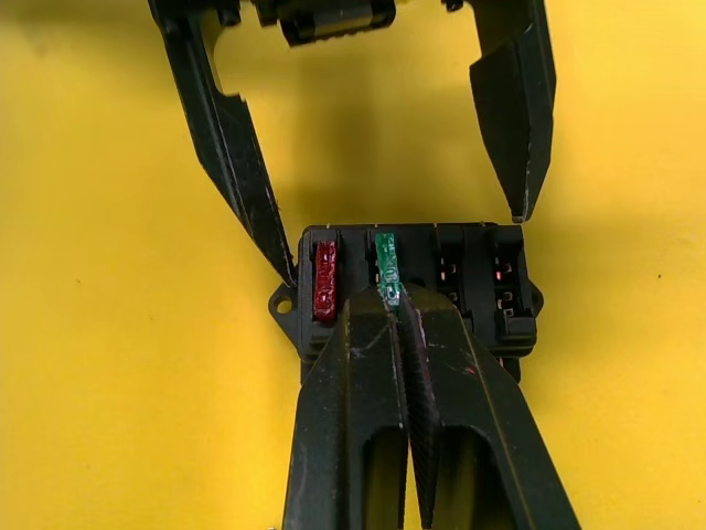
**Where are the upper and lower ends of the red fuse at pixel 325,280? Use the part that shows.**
327,241 and 323,320

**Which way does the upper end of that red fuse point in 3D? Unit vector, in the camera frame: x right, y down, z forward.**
(0.03, -0.95, 0.32)

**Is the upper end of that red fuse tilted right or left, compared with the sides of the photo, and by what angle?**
3° right

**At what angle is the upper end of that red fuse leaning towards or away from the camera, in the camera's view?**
16° away

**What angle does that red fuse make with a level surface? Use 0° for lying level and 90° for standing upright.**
1°

